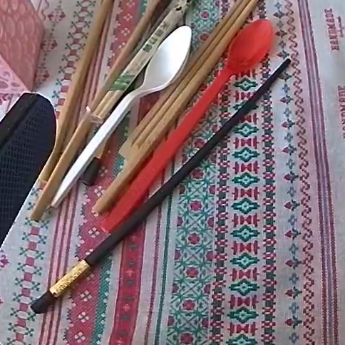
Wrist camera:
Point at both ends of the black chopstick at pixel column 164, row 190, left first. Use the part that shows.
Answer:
column 33, row 310 and column 290, row 59
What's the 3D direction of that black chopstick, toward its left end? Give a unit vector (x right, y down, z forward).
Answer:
(-0.69, 0.71, -0.12)
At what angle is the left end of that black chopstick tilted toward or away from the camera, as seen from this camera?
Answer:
toward by 5 degrees
